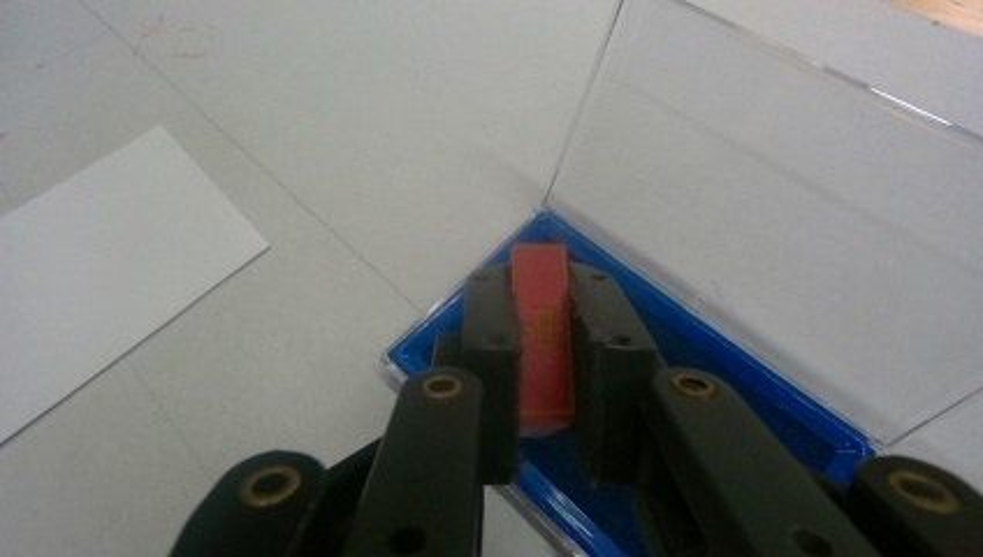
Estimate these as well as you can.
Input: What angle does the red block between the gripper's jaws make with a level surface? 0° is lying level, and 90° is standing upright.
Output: 3°.
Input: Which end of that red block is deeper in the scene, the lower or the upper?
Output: Upper.
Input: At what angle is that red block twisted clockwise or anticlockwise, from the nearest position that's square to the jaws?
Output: Anticlockwise by 2°.
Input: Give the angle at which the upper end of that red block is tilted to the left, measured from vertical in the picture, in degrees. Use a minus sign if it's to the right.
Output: 4
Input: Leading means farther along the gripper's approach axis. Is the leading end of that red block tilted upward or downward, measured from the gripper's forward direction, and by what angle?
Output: Up by 47°.
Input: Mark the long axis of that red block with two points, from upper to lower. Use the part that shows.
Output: [538, 243] and [552, 434]
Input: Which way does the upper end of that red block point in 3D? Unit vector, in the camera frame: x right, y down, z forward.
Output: x=-0.02, y=-0.90, z=0.43
